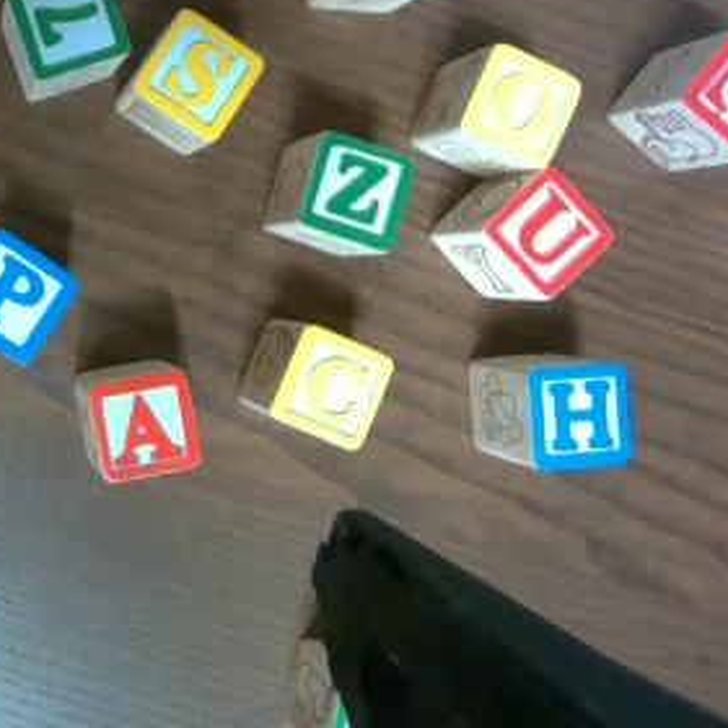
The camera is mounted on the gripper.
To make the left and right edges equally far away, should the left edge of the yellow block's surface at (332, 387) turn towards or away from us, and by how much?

turn it away from us by 24°

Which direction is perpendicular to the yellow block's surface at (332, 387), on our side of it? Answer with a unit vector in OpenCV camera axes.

[0.44, 0.10, -0.89]

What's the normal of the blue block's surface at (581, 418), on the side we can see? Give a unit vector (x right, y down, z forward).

[0.44, 0.09, -0.89]

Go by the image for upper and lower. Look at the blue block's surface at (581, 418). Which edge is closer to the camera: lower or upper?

upper

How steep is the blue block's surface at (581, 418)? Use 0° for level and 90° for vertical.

0°

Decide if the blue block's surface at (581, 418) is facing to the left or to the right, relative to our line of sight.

right

